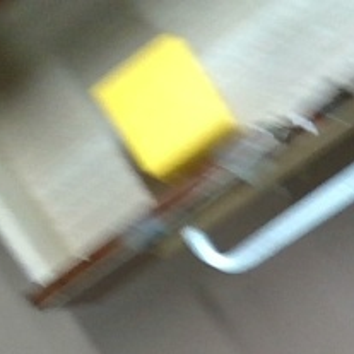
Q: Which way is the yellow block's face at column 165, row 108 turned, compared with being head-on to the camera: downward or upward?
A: Up
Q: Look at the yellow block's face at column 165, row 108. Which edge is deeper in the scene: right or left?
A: Left
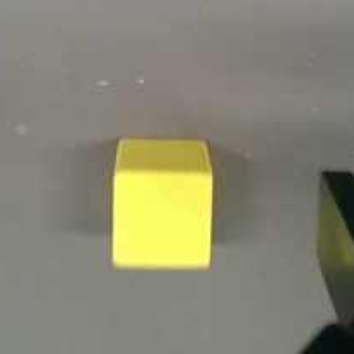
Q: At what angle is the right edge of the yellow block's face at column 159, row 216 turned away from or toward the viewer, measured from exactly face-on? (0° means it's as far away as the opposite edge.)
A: 0 deg
